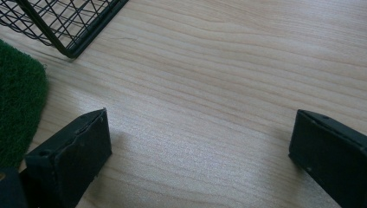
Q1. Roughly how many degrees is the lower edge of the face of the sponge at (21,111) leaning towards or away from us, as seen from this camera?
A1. 3° away.

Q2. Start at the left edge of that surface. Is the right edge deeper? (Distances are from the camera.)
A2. Yes.

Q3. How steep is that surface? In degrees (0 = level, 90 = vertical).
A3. 87°.

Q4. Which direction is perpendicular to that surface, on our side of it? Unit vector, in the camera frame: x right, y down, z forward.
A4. x=1.00, y=0.03, z=0.04

